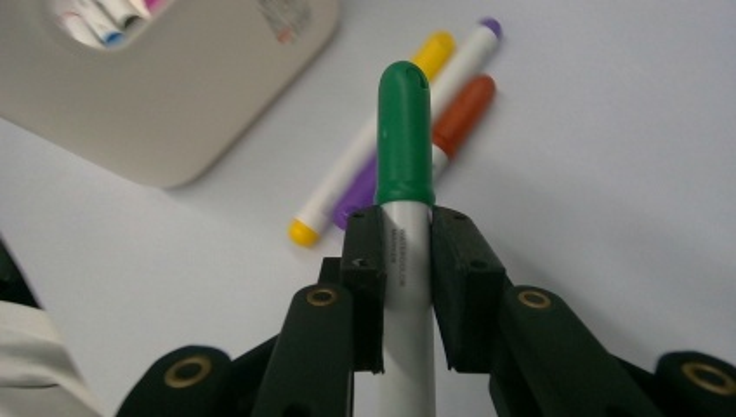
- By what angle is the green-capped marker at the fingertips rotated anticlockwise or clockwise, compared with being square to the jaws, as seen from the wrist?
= clockwise by 2°
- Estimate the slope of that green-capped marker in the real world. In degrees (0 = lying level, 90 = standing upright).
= 7°
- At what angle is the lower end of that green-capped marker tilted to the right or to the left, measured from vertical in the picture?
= 0°
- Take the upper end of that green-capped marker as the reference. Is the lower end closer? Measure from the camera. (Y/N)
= Y
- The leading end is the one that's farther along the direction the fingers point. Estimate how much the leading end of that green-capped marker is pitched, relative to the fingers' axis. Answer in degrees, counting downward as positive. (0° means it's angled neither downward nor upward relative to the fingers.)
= -58
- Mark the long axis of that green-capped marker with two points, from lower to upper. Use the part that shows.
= (405, 205) and (406, 61)
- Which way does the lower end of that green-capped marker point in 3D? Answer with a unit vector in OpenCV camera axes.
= (-0.03, 0.97, -0.25)
